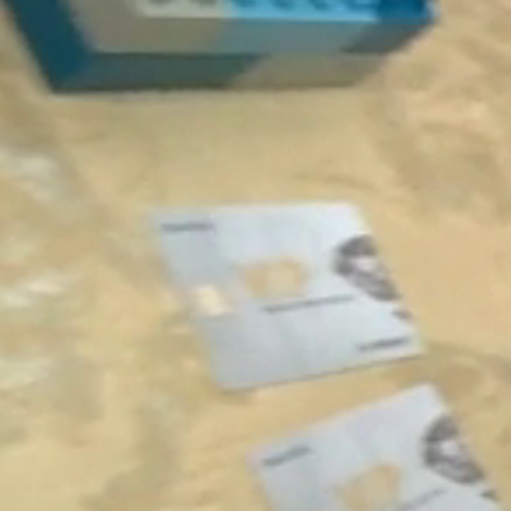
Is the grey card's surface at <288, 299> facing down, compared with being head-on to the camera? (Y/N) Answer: N
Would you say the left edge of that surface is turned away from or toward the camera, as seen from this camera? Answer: Toward
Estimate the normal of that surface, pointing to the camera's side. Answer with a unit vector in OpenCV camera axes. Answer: (0.63, -0.47, -0.62)
